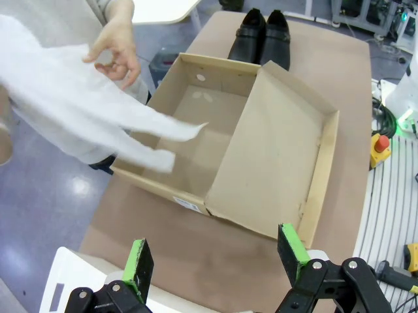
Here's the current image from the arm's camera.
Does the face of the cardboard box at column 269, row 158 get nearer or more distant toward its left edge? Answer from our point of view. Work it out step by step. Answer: Normal (right, down, forward): (0.40, -0.18, -0.90)
Result: nearer
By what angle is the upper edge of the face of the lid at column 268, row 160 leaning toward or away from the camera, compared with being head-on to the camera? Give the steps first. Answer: Normal (right, down, forward): (0.39, -0.18, -0.90)
Result: away by 12°
